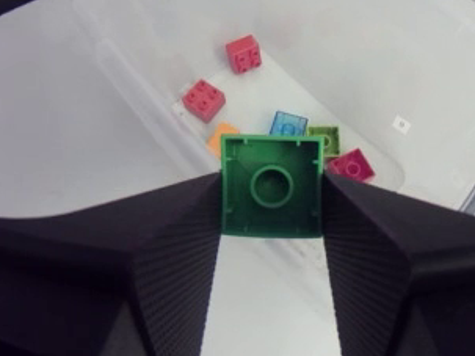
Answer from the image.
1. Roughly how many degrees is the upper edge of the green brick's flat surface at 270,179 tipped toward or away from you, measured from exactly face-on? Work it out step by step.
Normal (right, down, forward): x=-0.10, y=0.07, z=-0.99
Result: 5° toward me
